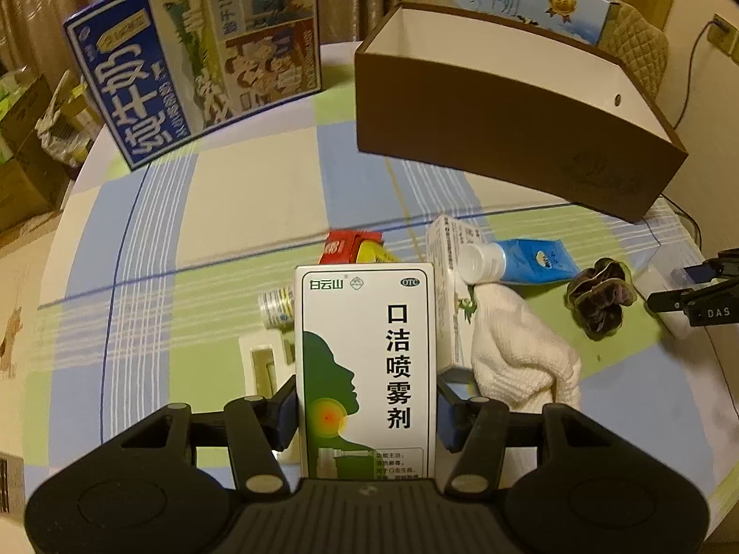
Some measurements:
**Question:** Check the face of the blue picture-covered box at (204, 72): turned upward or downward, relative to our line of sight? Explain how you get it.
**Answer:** Normal (right, down, forward): [0.53, 0.74, -0.42]
Result: downward

